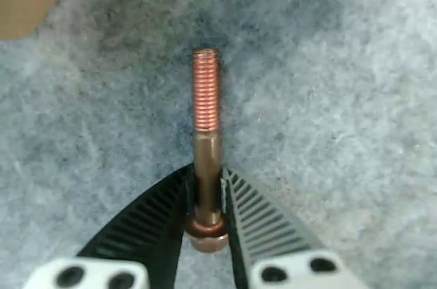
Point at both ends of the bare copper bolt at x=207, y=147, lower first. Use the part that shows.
x=208, y=251 and x=206, y=48
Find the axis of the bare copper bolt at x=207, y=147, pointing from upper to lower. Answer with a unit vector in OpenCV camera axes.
(0.00, 0.96, 0.29)
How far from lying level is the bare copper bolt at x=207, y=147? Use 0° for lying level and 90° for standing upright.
7°
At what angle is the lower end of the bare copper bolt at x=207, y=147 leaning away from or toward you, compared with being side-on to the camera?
away by 19°
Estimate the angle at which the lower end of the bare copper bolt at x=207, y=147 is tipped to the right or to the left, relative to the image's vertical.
0°
